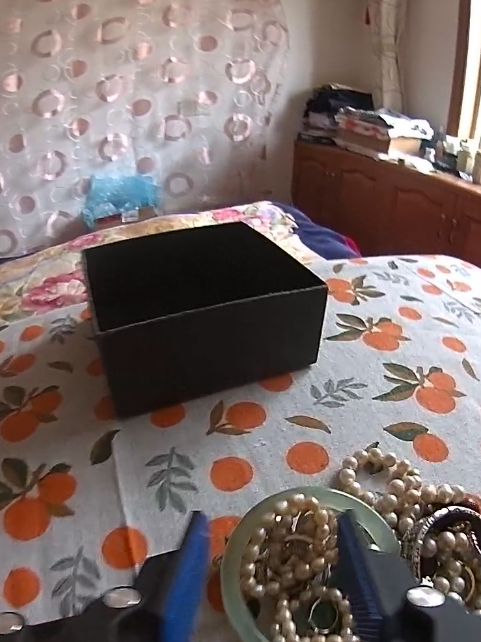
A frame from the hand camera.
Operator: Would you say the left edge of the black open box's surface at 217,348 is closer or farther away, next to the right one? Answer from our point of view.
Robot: closer
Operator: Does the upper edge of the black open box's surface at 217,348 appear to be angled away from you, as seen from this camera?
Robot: no
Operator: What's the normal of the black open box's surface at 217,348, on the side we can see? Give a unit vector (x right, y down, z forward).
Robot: (0.39, 0.50, -0.78)
